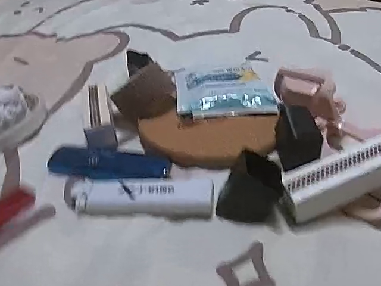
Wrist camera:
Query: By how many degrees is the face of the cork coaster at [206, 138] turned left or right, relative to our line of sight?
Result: 3 degrees left
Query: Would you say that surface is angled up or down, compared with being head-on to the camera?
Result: up
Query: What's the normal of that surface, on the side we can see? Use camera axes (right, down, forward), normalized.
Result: x=-0.06, y=-0.81, z=-0.59
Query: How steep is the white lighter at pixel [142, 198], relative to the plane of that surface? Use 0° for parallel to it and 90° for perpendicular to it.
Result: 2 degrees
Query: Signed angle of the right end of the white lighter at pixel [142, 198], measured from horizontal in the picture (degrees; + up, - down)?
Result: 1
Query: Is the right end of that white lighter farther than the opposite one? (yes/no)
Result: no
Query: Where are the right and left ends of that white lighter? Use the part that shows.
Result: [213, 198] and [71, 200]
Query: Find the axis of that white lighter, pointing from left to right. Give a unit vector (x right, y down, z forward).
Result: x=0.99, y=-0.03, z=-0.11
